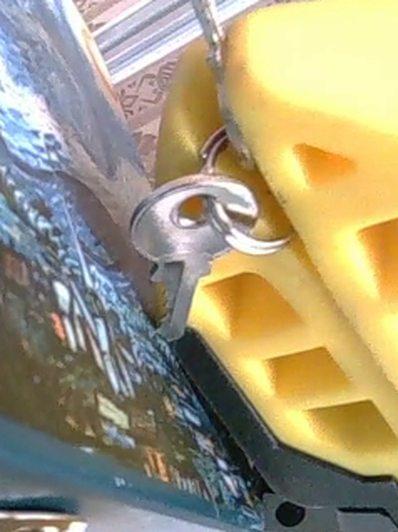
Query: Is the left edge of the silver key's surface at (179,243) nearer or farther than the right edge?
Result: Farther.
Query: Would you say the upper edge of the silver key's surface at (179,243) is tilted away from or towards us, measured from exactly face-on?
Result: Towards us.
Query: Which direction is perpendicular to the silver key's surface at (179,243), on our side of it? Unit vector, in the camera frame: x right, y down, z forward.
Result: [-0.13, 0.60, -0.79]
